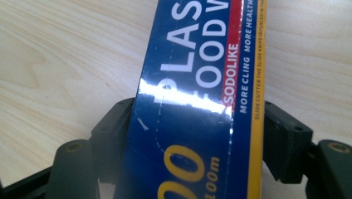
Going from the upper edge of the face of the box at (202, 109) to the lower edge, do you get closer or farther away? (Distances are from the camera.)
closer
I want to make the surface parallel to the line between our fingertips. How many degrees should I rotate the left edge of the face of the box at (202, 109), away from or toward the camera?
turn it toward the camera by 14°
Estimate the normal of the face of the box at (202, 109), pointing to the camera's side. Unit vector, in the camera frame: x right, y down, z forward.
x=-0.23, y=-0.29, z=-0.93
